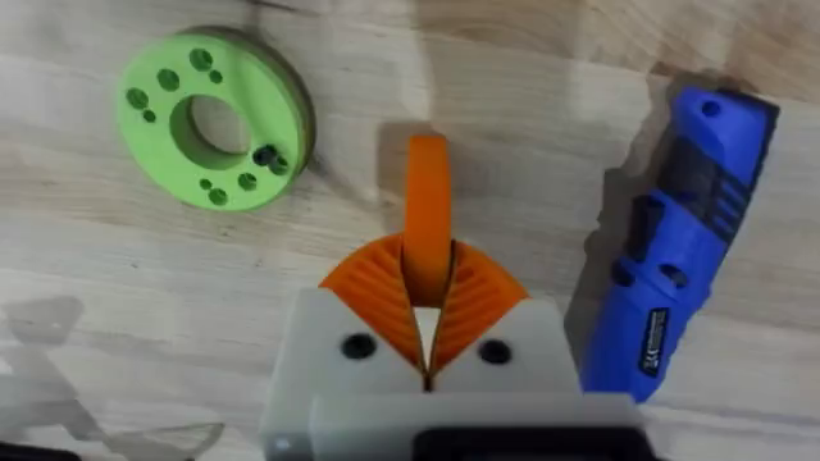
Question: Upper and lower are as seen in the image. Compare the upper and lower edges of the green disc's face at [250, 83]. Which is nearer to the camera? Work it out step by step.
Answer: Normal (right, down, forward): [-0.03, 0.52, -0.85]
Result: Upper

